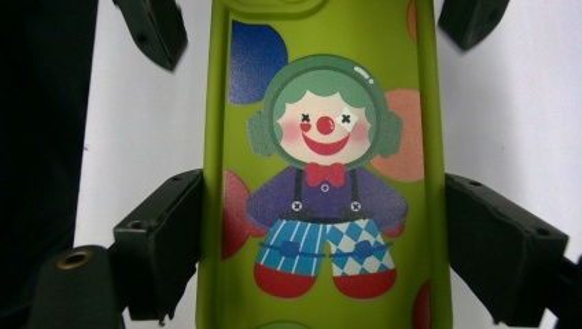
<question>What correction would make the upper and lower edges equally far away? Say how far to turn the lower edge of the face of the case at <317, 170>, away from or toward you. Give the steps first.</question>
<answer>Normal (right, down, forward): [-0.02, -0.15, -0.99]
Result: Turn it 7 degrees away from me.</answer>
